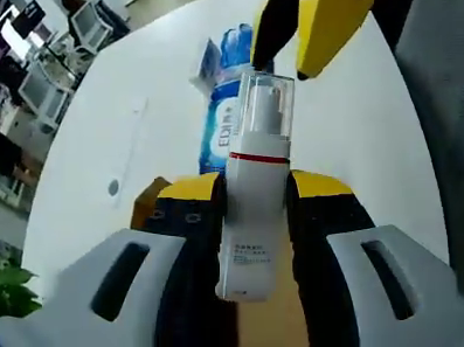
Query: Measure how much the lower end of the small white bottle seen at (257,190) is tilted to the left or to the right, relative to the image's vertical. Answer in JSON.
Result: {"direction": "left", "degrees": 6}
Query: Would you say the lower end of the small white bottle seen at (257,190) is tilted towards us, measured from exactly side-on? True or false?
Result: False.
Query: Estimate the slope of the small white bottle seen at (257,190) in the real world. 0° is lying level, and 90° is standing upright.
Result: 20°.
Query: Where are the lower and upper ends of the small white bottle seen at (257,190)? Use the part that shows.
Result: (243,302) and (269,73)
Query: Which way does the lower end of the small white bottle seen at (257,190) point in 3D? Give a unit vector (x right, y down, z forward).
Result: x=-0.12, y=0.99, z=0.10
